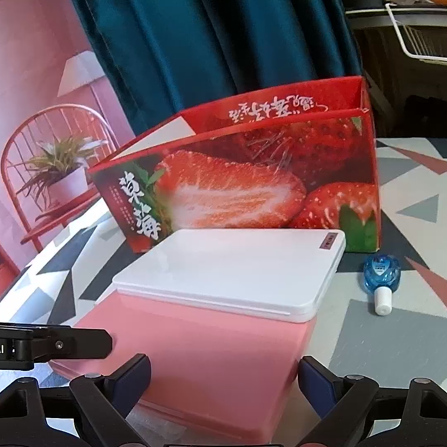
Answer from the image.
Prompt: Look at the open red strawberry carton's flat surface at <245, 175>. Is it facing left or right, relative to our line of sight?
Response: left

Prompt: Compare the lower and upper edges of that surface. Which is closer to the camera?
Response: upper

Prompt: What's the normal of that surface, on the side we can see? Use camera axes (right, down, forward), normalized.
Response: [-0.39, 0.56, -0.74]

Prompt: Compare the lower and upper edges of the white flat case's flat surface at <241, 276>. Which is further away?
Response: upper

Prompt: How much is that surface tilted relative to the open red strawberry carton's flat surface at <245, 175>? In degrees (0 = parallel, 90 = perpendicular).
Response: 81 degrees

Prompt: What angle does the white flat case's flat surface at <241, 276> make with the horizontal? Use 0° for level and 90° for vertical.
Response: 9 degrees

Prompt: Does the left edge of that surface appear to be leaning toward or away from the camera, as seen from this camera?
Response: away

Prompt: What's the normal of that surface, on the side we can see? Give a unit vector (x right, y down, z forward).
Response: [-0.23, -0.91, -0.35]

